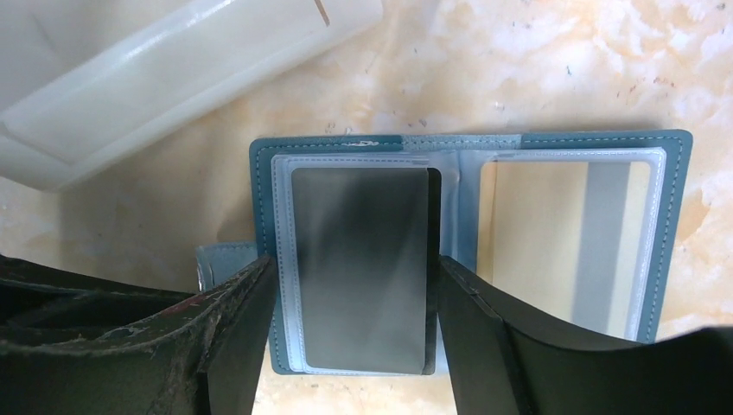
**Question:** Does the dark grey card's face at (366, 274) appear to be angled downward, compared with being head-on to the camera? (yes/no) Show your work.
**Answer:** Normal (right, down, forward): x=-0.08, y=0.24, z=-0.97
Result: yes

